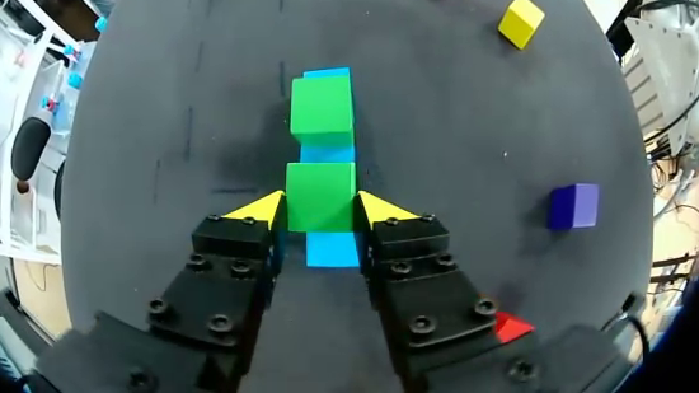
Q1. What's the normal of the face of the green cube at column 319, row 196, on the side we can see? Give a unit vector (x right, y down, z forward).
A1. [0.02, -0.08, -1.00]

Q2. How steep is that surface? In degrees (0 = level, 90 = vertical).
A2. 4°

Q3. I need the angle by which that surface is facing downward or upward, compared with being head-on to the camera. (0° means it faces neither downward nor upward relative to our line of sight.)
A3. 4° up

